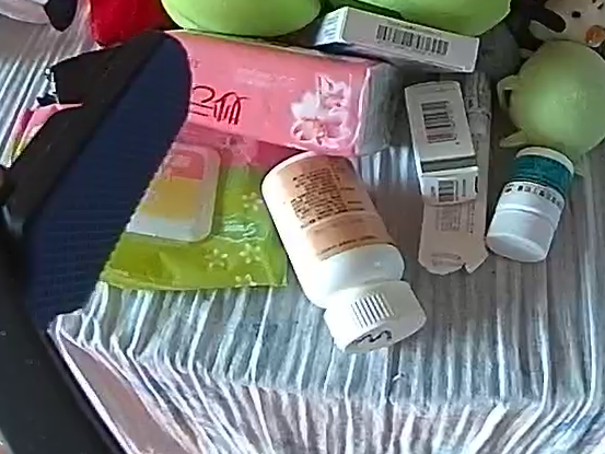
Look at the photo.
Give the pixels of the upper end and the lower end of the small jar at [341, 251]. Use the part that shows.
[297, 154] and [389, 345]
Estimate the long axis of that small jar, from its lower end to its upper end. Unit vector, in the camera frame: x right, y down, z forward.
[-0.34, -0.86, 0.37]
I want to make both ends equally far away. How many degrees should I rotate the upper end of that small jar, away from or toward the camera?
Turn it 19° toward the camera
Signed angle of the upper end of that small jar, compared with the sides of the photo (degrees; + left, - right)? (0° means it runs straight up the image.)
26
